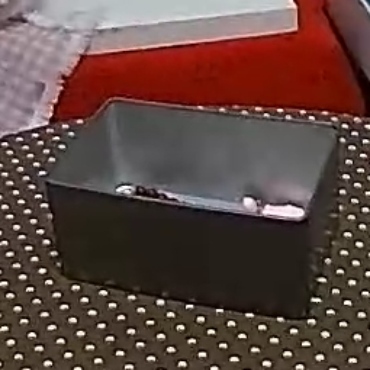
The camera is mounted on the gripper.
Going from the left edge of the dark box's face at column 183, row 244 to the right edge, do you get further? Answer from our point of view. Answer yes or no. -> No
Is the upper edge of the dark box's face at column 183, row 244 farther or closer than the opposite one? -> Closer
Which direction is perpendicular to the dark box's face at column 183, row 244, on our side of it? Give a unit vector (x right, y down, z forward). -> [-0.32, 0.55, -0.77]
